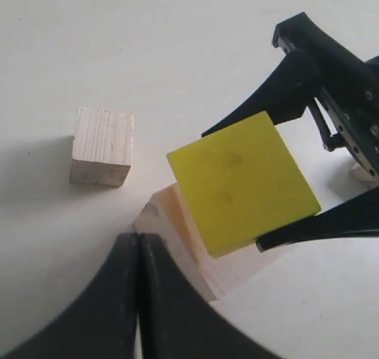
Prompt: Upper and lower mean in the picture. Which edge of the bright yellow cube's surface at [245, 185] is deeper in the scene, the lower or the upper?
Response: upper

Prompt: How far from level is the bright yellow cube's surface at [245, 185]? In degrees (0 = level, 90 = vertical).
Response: 26 degrees

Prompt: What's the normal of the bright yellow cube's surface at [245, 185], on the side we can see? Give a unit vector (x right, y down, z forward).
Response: (-0.08, -0.21, -0.98)

